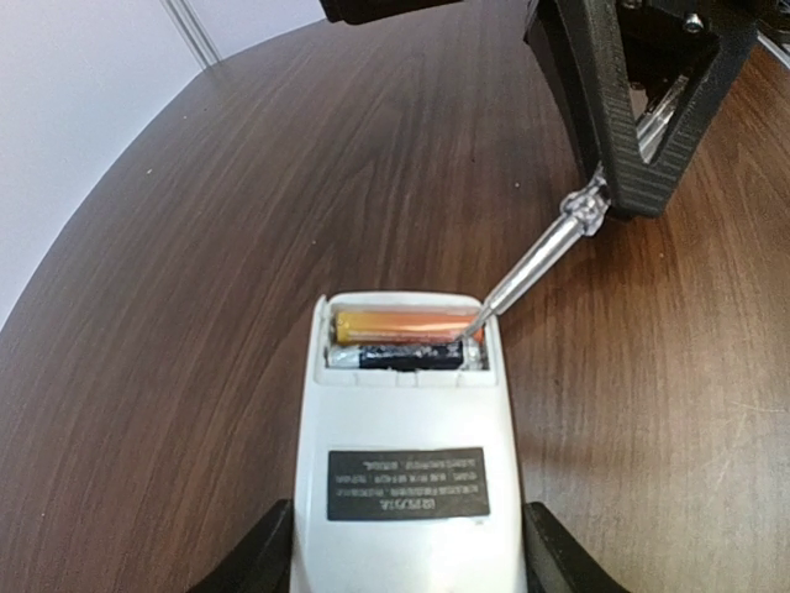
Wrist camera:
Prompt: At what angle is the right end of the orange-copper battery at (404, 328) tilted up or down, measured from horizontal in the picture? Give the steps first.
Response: Ends: right (473, 328); left (335, 327)
Result: down by 1 degree

